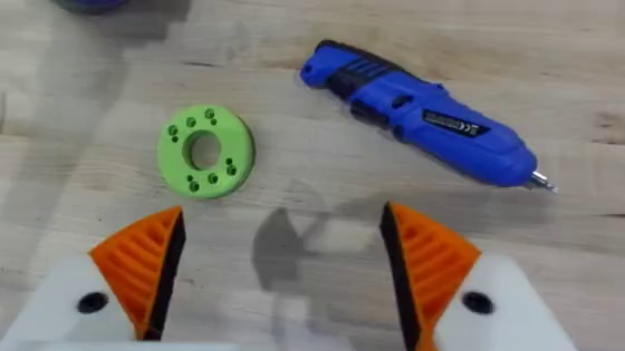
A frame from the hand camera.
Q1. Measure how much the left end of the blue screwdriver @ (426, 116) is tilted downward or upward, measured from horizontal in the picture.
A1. 30° upward

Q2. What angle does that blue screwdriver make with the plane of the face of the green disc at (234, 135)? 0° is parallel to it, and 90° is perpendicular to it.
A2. 3°

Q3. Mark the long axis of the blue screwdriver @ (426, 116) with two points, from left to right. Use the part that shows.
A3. (312, 49) and (556, 192)

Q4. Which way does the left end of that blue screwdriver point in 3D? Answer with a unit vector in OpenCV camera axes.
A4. x=-0.82, y=-0.55, z=0.16

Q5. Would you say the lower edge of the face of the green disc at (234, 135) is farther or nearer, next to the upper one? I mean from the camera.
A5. nearer

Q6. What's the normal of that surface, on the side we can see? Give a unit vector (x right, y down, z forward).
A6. x=-0.06, y=-0.11, z=-0.99

